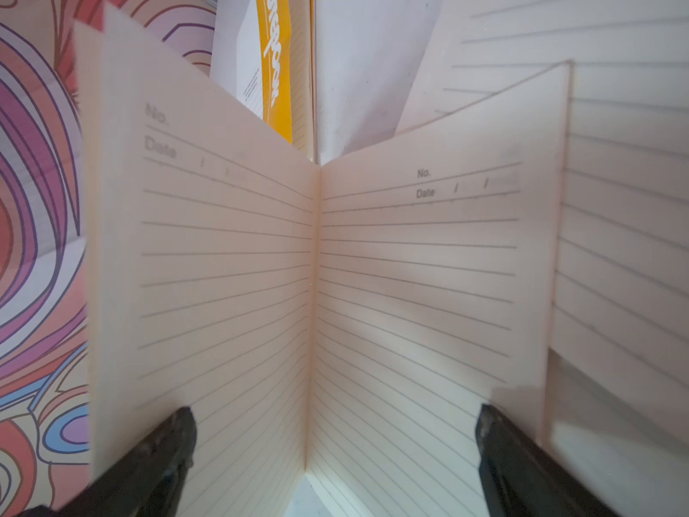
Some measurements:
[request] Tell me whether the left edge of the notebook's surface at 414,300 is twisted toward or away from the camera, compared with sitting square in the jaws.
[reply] Away
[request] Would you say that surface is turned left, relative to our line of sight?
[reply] Yep
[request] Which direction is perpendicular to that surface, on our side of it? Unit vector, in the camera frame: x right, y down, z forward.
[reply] [-0.77, -0.02, -0.64]
